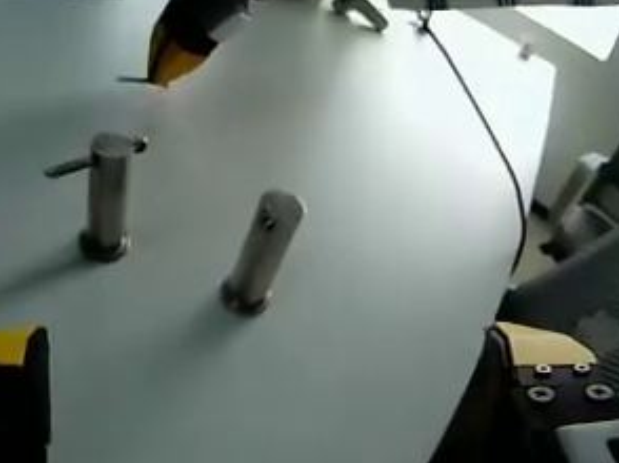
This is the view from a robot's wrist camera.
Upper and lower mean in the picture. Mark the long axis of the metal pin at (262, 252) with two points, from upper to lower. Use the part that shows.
(288, 192) and (237, 311)

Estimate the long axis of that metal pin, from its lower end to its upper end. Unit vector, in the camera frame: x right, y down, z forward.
x=0.34, y=-0.70, z=-0.63

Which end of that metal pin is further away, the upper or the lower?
The lower end.

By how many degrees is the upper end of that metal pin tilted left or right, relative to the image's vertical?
23 deg right.

